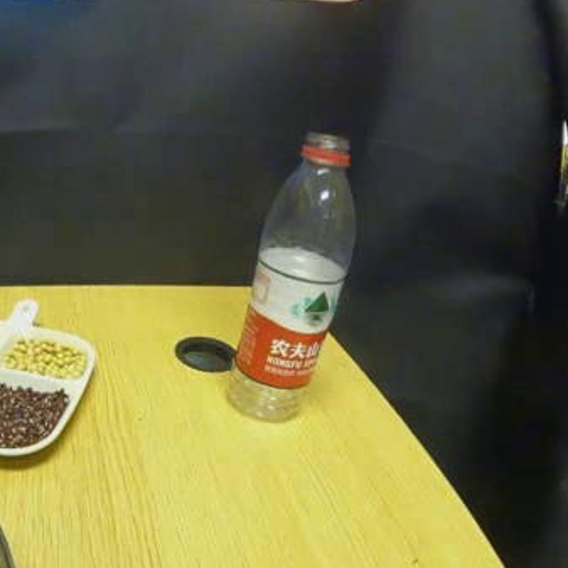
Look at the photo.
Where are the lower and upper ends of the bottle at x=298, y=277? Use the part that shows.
x=257, y=418 and x=324, y=133

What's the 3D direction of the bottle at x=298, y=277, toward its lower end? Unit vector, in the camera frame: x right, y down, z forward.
x=-0.22, y=0.96, z=0.16

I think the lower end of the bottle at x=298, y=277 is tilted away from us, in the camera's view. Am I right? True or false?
True

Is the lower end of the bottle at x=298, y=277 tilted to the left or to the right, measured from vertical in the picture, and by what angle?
13 degrees left

